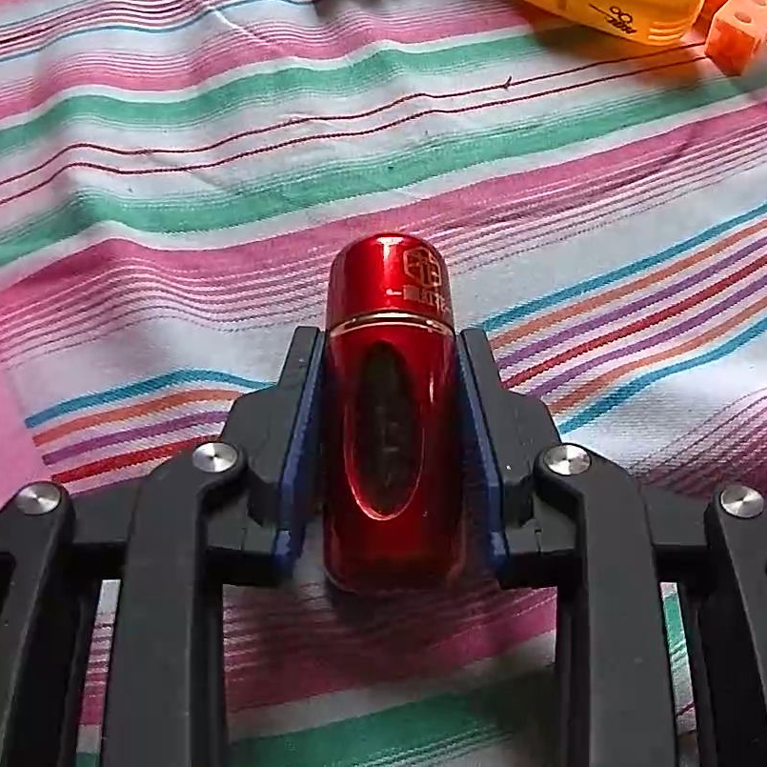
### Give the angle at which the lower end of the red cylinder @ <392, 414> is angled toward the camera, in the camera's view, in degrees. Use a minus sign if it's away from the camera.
14

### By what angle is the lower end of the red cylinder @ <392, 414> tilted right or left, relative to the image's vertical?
right by 2°

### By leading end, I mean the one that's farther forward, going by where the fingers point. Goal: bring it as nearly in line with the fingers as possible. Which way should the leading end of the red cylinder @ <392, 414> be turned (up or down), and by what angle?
turn it down by 41°

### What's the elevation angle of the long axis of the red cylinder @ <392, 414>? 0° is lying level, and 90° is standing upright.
6°

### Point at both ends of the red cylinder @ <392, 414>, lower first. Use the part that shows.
<398, 592> and <386, 234>

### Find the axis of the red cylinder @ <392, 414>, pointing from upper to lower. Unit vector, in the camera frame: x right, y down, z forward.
x=0.03, y=0.96, z=-0.27

